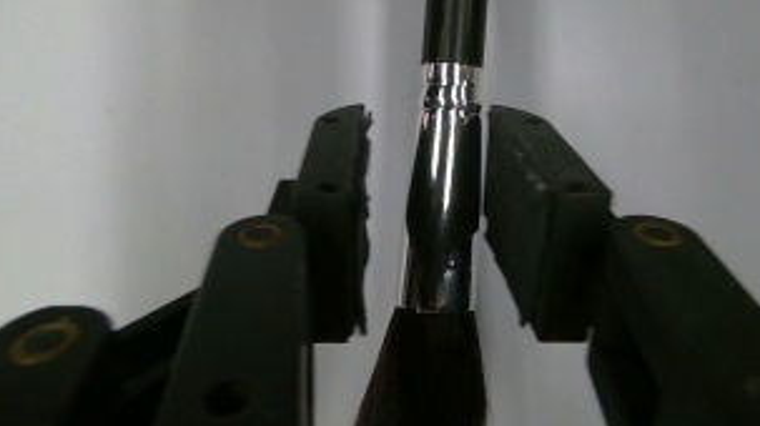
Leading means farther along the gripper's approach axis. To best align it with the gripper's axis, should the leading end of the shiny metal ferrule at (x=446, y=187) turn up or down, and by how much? turn it down by 73 deg
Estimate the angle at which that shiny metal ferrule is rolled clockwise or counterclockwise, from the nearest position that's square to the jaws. clockwise by 5 deg
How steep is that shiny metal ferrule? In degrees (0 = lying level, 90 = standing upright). 6 deg
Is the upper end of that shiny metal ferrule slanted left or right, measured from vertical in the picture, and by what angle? right by 5 deg
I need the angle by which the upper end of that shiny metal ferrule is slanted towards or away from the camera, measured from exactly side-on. towards by 3 deg
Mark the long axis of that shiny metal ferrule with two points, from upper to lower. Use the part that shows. (x=457, y=63) and (x=434, y=313)
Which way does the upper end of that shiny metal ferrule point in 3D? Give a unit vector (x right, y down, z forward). x=0.09, y=-0.99, z=-0.11
